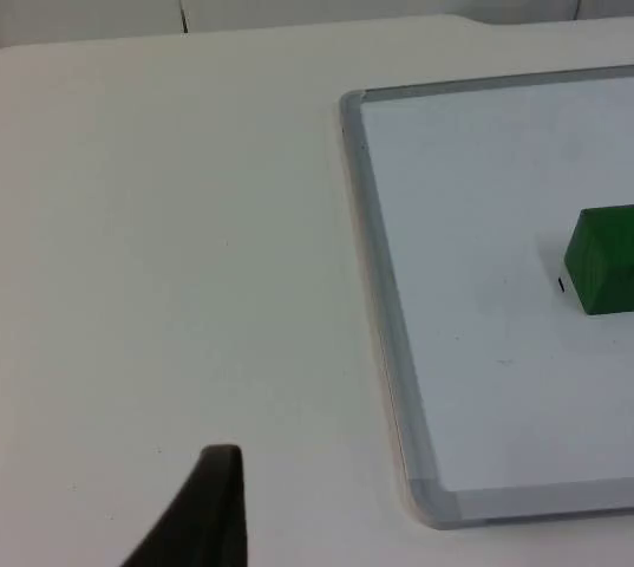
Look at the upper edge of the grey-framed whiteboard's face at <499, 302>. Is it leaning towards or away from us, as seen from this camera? away
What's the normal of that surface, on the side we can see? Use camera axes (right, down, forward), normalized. (-0.01, -0.65, -0.76)
